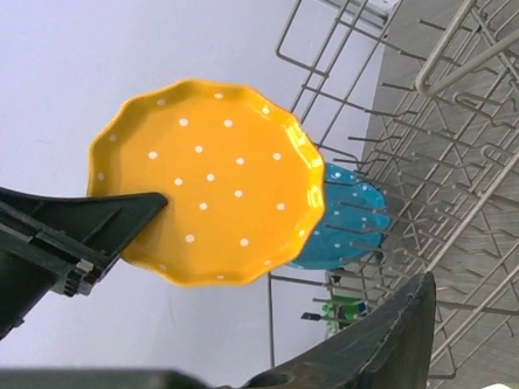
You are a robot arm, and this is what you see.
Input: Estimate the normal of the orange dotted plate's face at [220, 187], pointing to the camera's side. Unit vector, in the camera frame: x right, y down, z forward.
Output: [-0.01, -0.20, -0.98]
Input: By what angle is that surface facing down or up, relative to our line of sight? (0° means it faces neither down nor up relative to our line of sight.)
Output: up by 12°
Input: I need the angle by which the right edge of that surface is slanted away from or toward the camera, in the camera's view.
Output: toward the camera by 4°
